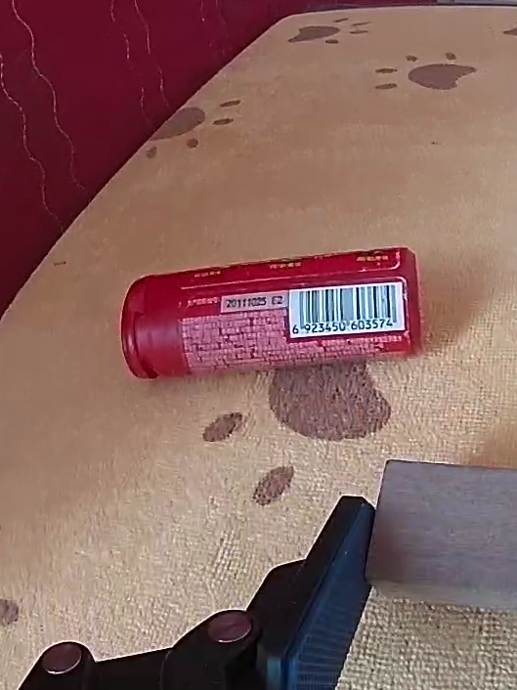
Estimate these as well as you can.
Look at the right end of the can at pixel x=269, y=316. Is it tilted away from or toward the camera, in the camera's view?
toward
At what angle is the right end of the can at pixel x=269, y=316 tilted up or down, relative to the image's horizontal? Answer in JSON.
{"direction": "up", "degrees": 7}
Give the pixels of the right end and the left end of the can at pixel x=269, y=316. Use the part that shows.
x=420, y=300 and x=120, y=335
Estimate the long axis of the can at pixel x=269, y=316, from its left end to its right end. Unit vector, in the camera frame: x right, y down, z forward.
[0.96, -0.10, -0.25]
